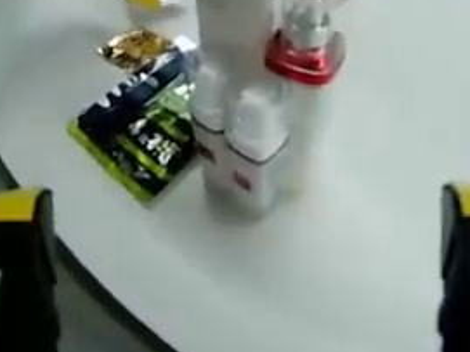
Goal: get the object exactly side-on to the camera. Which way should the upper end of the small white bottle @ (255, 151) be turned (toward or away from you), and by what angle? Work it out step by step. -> Ends: upper (259, 86); lower (251, 215)
Axis, lower to upper (right, down, forward): x=0.00, y=-0.59, z=-0.81
Result: turn it away from me by 52 deg
